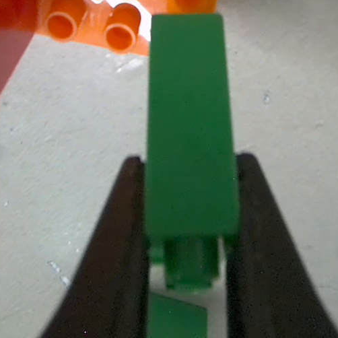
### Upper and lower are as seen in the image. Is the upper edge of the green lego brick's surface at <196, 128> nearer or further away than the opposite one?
further away

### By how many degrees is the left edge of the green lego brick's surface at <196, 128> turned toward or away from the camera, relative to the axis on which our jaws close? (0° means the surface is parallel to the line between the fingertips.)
toward by 1 degree

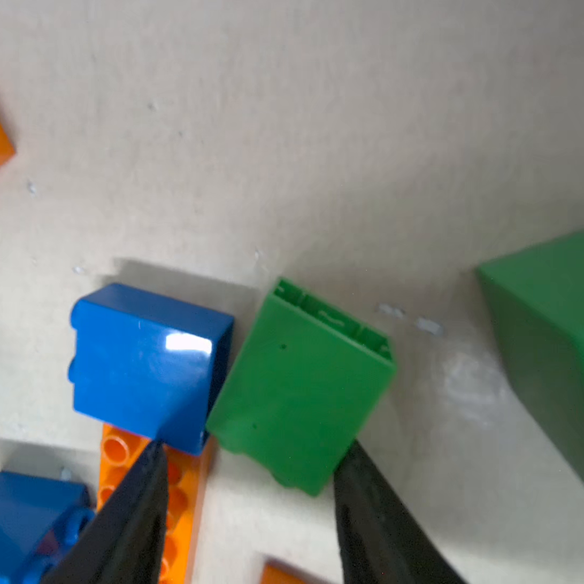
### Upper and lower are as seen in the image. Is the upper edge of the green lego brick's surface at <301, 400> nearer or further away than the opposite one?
nearer

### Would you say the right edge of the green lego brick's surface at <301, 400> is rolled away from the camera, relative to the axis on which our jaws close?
no

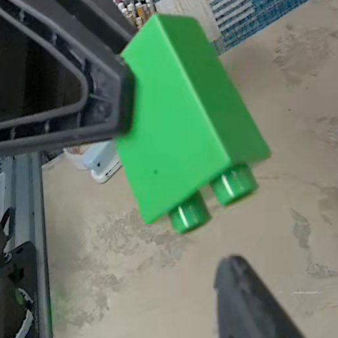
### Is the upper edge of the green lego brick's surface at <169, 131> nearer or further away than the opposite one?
nearer

